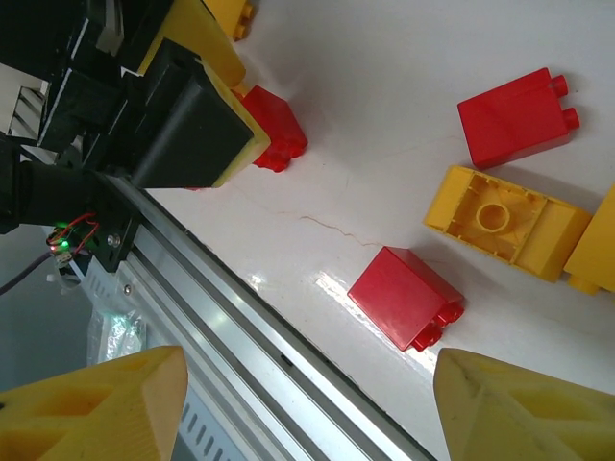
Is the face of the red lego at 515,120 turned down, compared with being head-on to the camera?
No
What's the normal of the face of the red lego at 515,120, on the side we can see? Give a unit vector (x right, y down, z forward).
[-0.58, -0.09, -0.81]
